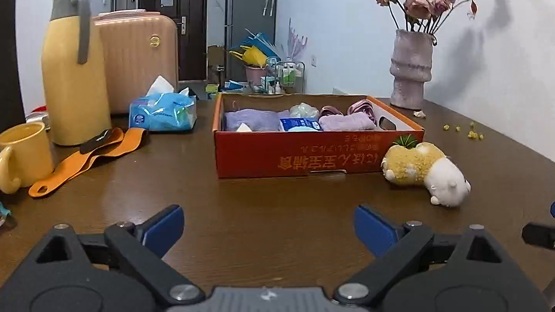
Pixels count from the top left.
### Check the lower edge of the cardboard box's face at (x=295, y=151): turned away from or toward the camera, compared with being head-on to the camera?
Away.

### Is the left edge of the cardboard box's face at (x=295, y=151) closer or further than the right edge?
Closer.

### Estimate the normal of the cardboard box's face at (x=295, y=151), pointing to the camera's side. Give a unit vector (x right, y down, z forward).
(0.15, 0.47, -0.87)

